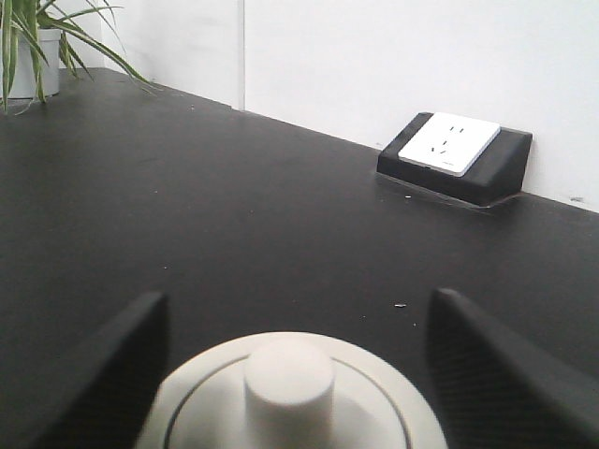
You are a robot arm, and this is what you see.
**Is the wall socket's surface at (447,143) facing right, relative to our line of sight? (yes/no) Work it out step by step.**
Normal (right, down, forward): x=-0.36, y=-0.64, z=-0.68
Result: no

